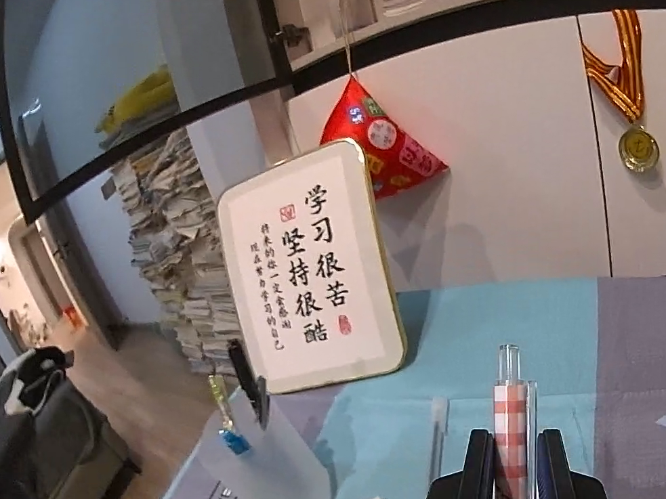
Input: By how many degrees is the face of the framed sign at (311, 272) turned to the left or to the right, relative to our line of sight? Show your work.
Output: Normal (right, down, forward): x=-0.42, y=0.01, z=-0.91
Result: Left by 28 degrees.
